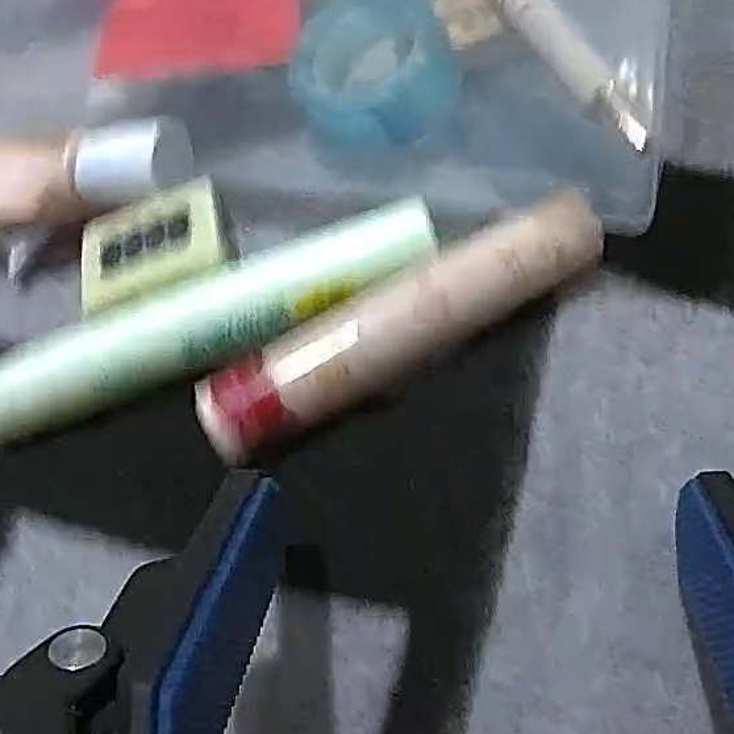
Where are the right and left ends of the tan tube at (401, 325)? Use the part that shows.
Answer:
(598, 217) and (205, 432)
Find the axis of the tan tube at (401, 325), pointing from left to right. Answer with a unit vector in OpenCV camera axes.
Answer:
[0.87, -0.48, 0.11]
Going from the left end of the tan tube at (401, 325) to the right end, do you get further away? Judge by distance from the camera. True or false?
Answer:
true
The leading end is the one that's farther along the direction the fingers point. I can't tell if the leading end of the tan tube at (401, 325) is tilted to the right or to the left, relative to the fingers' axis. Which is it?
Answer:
to the right
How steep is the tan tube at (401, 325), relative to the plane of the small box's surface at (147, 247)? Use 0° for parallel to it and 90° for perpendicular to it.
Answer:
3°
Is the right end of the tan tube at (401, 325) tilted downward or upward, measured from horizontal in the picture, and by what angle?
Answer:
29° upward
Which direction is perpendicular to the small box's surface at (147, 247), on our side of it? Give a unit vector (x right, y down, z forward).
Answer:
[-0.25, -0.55, -0.80]
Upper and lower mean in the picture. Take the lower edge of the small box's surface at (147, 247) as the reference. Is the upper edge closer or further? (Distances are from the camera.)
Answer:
further
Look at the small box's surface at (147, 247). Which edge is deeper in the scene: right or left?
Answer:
the left edge
